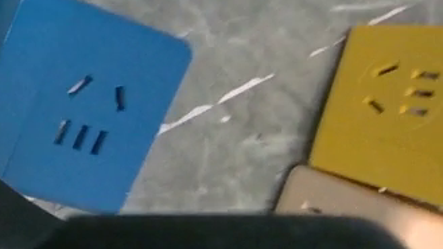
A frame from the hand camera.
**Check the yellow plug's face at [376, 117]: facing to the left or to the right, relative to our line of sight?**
left

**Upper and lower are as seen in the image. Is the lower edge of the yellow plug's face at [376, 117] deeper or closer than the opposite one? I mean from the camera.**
closer

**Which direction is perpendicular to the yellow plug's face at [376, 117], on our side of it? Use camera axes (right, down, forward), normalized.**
x=-0.77, y=-0.24, z=-0.60

